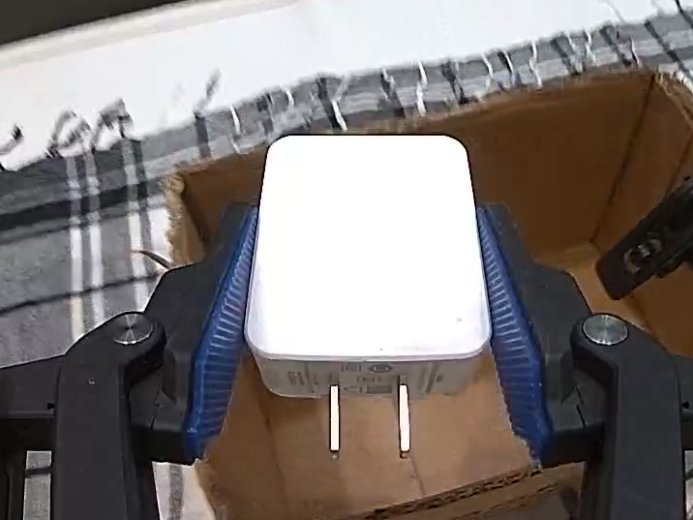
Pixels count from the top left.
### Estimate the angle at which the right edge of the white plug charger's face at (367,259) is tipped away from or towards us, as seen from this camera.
0°

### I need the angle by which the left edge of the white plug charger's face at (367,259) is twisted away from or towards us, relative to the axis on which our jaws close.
1° away from us

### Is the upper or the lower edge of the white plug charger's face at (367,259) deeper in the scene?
The upper edge

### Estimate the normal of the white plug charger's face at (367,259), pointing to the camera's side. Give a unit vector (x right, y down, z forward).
[-0.03, -0.53, -0.85]

